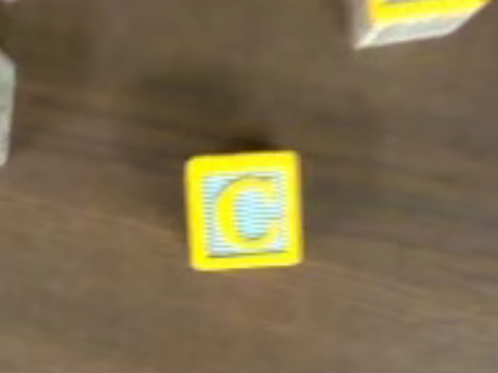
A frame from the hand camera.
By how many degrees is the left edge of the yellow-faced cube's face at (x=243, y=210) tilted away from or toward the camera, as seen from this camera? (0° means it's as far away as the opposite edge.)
Toward by 1 degree
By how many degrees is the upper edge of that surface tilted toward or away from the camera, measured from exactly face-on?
0 degrees
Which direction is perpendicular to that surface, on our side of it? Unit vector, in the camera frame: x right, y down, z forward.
[0.02, -0.02, -1.00]
